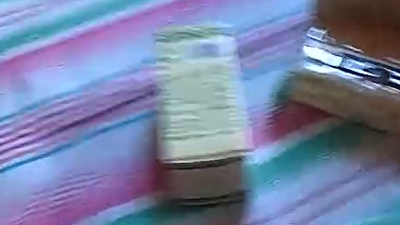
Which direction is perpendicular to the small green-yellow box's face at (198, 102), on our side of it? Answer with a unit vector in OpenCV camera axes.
(-0.11, -0.63, -0.77)
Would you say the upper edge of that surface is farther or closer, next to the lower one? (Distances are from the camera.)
Farther
